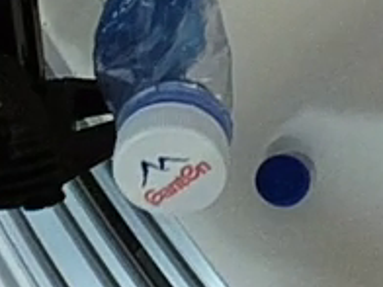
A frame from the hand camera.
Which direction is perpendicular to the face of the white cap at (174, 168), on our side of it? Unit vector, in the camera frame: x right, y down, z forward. [0.01, 0.56, -0.83]
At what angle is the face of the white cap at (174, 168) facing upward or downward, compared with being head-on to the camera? Down by 36°.
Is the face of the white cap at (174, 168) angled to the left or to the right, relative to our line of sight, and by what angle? Left by 1°.
